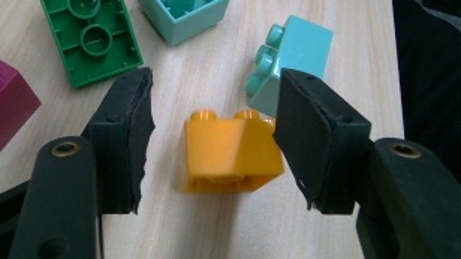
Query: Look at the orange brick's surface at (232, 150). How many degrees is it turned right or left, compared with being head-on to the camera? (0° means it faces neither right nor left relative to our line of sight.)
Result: right by 15°
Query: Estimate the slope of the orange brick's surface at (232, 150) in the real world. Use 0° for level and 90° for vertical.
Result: 1°
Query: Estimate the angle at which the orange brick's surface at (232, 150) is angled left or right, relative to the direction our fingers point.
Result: right by 10°
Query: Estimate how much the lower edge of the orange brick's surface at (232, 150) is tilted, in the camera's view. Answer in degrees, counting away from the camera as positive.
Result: -13
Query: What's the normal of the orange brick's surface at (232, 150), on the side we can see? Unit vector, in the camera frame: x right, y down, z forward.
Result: (0.24, -0.28, -0.93)
